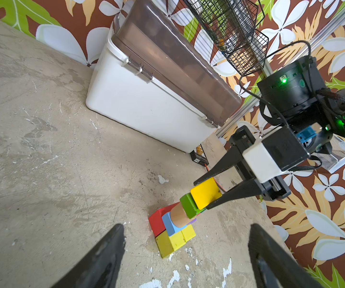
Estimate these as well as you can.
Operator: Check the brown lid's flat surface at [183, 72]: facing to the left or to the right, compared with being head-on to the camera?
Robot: to the right
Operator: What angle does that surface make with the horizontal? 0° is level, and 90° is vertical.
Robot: 86 degrees
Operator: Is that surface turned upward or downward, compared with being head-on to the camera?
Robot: downward
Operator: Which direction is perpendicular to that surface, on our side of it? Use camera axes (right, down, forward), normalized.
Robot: x=0.24, y=0.65, z=-0.72
